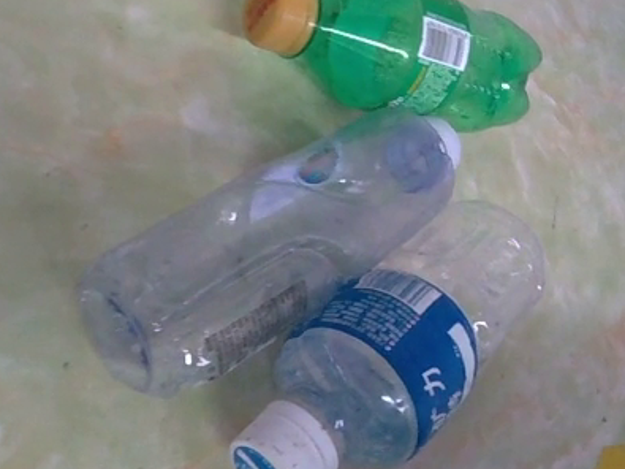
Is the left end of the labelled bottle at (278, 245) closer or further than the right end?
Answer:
Closer
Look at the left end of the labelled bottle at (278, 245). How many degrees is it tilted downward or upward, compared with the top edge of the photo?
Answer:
33 degrees downward
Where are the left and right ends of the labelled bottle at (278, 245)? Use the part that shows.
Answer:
(102, 359) and (454, 131)
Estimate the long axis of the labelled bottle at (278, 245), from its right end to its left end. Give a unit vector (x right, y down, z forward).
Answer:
(-0.63, 0.42, -0.66)
